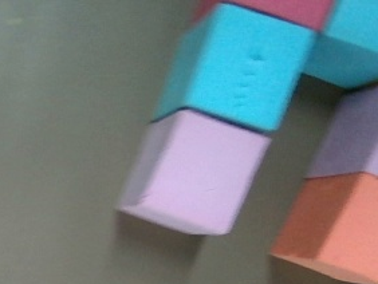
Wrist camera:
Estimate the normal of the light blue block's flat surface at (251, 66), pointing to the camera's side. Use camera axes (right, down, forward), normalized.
[0.36, -0.12, -0.93]

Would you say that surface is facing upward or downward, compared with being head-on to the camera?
up

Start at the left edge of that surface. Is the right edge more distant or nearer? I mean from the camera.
more distant

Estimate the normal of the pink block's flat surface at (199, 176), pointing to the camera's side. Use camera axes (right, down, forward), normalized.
[0.38, -0.13, -0.92]

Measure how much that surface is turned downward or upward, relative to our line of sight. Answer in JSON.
{"direction": "up", "degrees": 4}

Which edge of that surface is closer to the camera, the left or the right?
the left edge

